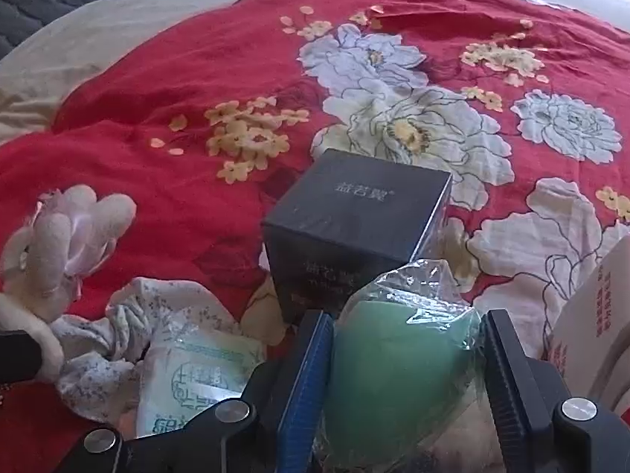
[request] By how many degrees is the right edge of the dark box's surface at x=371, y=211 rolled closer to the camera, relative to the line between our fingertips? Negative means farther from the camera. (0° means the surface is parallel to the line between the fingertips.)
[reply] -2
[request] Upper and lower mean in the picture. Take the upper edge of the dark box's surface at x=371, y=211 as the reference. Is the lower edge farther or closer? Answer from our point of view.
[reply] Closer
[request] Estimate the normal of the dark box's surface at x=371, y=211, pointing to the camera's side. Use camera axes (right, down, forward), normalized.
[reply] x=-0.10, y=-0.74, z=-0.66
